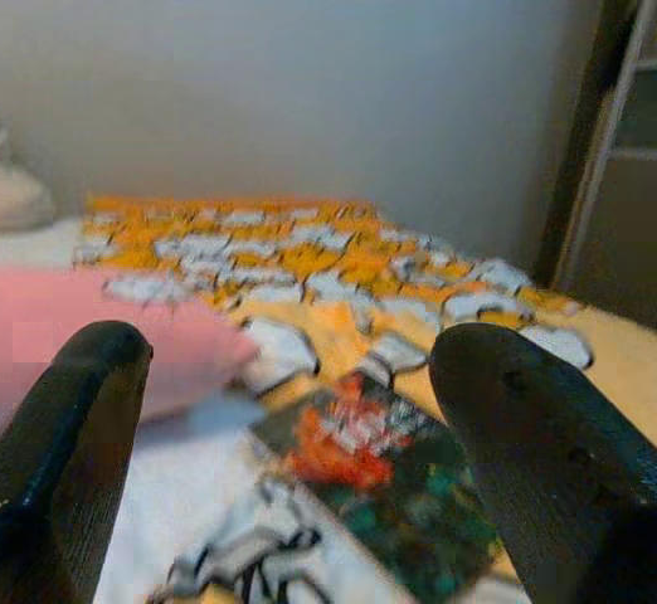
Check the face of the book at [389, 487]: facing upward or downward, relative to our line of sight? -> Up.
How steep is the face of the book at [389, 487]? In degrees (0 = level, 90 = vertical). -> 10°.
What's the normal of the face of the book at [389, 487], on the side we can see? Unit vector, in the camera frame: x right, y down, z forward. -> (0.01, -0.86, -0.51)
